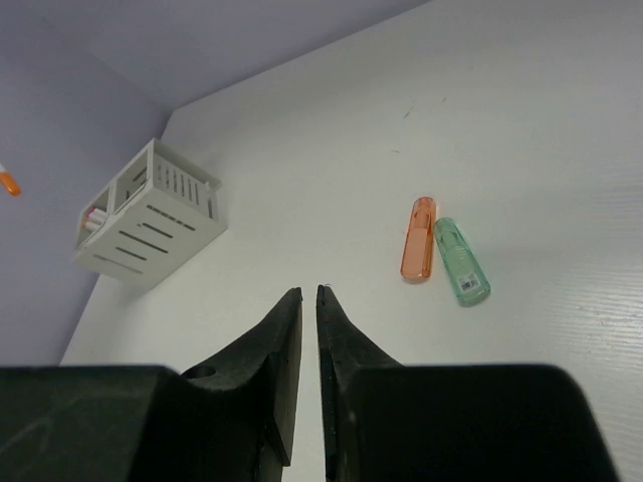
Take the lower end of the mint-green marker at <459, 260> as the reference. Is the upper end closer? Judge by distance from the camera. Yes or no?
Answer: no
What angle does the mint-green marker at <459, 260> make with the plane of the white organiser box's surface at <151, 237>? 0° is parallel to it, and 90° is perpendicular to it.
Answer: 86°
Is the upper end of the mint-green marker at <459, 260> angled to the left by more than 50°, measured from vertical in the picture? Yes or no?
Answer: no
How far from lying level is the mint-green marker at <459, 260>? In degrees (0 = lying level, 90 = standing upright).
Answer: 1°
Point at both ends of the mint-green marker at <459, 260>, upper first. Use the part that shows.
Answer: <439, 219> and <479, 302>
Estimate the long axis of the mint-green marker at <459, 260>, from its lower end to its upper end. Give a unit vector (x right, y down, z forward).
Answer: [-0.16, -0.76, 0.63]
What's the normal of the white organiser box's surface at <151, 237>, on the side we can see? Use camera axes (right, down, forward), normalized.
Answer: [0.23, 0.73, -0.65]
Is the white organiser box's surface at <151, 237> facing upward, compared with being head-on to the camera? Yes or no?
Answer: no
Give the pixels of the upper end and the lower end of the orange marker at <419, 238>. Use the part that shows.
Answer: <425, 196> and <414, 280>
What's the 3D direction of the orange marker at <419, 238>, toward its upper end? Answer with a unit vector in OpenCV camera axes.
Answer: [0.21, -0.90, 0.37]
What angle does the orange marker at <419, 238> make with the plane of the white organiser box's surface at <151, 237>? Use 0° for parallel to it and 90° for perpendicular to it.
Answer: 58°
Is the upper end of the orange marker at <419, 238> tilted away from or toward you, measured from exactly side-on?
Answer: away
